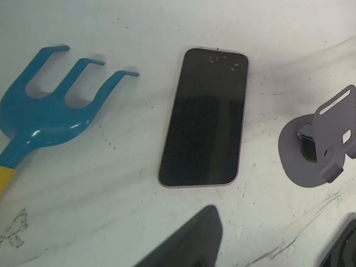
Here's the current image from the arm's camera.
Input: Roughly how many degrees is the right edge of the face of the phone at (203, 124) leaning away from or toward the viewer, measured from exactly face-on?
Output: toward by 3 deg
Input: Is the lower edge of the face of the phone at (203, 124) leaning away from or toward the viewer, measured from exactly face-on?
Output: toward
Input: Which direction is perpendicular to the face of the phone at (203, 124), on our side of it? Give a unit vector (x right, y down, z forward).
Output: (-0.12, -0.26, -0.96)
